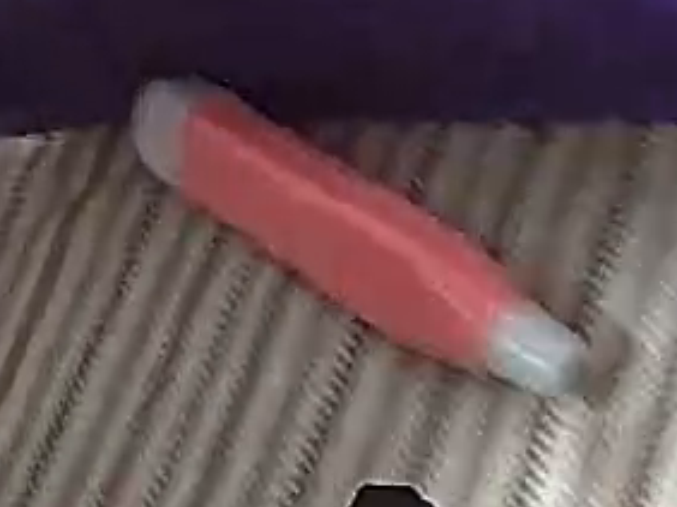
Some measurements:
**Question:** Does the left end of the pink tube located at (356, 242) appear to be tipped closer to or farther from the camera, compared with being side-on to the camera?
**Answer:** farther

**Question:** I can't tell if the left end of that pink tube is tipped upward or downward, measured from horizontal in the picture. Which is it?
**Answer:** up

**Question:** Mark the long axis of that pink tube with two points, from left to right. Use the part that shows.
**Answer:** (139, 97) and (578, 382)

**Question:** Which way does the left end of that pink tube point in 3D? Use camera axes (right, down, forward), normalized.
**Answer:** (-0.68, -0.45, 0.58)

